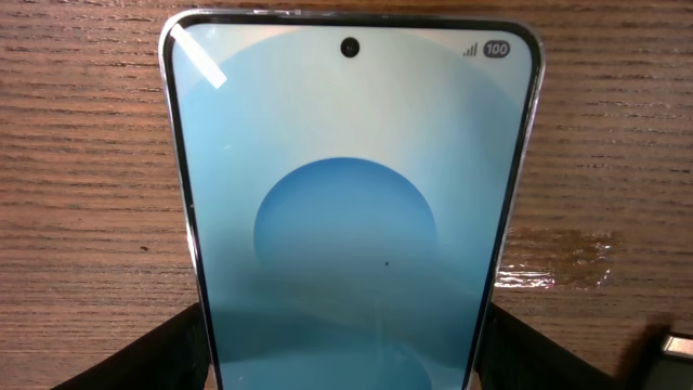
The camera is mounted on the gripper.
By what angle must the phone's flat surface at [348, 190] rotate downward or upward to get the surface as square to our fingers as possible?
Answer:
turn it down by 4°
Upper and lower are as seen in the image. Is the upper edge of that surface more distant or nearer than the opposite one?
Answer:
nearer
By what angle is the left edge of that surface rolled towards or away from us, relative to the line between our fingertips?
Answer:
away by 1°
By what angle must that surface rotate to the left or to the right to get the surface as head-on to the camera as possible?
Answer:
turn it right by 1°
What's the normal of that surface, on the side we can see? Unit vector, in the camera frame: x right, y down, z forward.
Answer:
x=-0.02, y=0.37, z=-0.93
